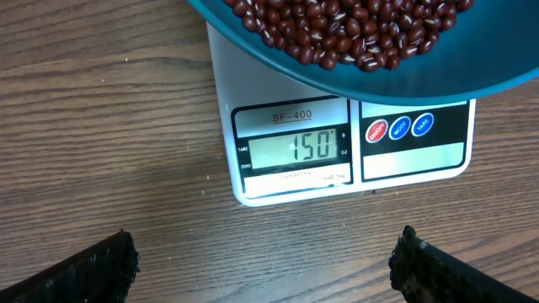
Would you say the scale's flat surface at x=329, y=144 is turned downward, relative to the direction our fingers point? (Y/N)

N

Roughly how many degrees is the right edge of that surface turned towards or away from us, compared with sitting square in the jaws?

away from us by 4 deg

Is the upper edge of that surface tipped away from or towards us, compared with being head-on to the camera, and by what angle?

towards us by 13 deg

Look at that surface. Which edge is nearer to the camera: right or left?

the left edge

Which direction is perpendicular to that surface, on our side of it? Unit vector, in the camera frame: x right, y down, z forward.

(0.07, 0.23, -0.97)

